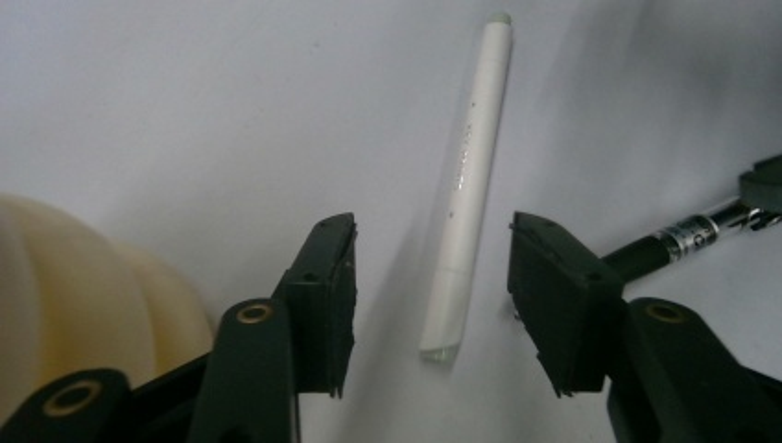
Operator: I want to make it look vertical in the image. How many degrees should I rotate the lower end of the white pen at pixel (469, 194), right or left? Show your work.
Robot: Ends: lower (436, 361); upper (503, 13)
Result: Turn it right by 11°.
